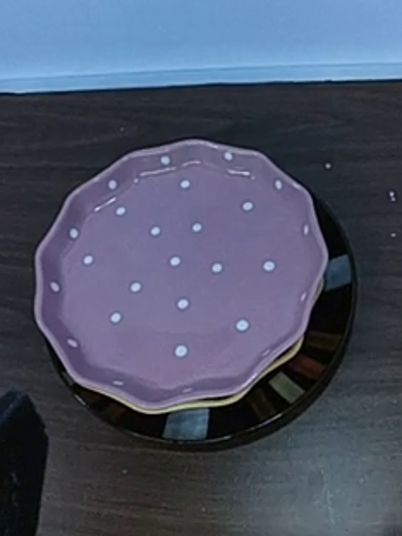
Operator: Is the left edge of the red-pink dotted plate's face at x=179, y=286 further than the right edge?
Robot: yes
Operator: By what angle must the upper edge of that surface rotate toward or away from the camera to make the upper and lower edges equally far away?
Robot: turn it toward the camera by 26°
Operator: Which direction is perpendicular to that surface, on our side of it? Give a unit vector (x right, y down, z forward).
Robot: (-0.22, -0.45, -0.86)
